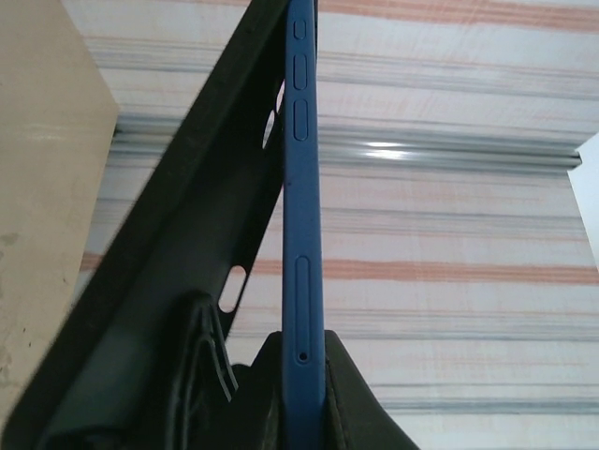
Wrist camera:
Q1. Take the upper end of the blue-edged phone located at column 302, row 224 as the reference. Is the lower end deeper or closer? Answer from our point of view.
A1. Closer

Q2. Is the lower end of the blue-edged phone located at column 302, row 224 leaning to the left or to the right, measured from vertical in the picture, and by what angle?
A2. 1° to the right

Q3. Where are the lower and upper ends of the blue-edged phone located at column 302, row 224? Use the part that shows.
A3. column 307, row 449 and column 297, row 0

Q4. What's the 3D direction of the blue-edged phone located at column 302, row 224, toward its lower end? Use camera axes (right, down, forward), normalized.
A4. [0.02, 0.93, -0.36]

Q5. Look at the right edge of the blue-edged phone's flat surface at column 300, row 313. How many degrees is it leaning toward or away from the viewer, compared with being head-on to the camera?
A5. 10° away from the viewer

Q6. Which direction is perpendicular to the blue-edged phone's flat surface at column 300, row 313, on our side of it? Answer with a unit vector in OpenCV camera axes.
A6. [0.18, -0.34, -0.92]

